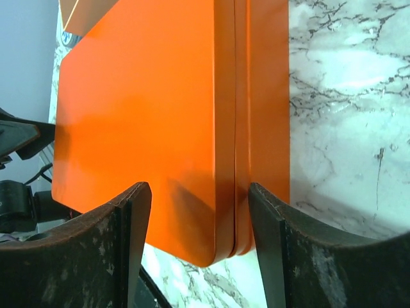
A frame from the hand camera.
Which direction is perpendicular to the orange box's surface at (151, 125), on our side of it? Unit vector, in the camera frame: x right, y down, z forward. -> [-0.71, -0.01, -0.70]
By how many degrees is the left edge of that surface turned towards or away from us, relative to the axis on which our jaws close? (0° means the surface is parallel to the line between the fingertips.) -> away by 44°
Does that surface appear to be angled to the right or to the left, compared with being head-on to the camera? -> left
